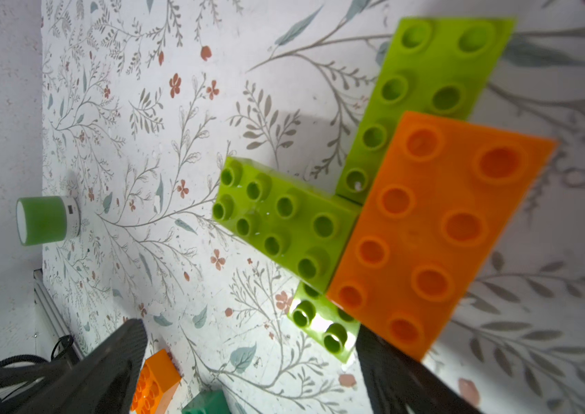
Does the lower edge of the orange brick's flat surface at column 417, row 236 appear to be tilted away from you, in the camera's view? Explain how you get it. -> Normal (right, down, forward): x=-0.43, y=0.08, z=-0.90
Result: yes
